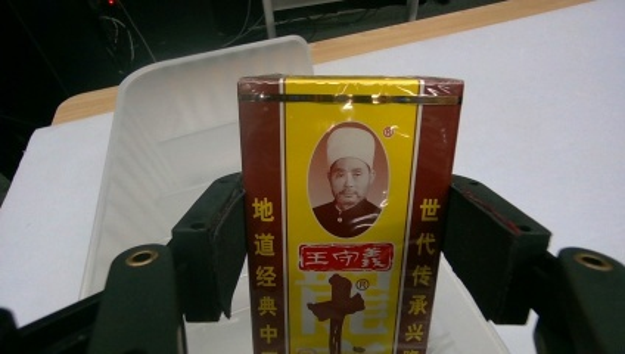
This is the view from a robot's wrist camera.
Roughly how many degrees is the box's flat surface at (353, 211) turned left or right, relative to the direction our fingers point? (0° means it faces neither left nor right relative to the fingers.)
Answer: 0 degrees
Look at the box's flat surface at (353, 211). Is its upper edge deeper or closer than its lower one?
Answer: closer
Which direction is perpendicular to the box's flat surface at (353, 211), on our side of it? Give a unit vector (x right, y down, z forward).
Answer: [0.00, 0.20, -0.98]
